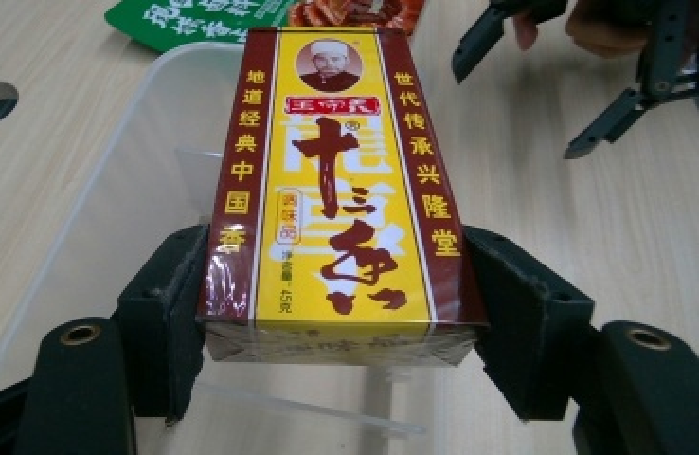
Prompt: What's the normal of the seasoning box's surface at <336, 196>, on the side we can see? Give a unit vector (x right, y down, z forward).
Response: [0.11, -0.59, -0.80]

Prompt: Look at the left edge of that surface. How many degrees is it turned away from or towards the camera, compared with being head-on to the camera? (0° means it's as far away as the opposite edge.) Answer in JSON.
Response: {"direction": "towards", "degrees": 6}

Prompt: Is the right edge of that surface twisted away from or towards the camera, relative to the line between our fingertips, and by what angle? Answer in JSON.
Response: {"direction": "none", "degrees": 0}

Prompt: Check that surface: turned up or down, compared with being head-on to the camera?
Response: up

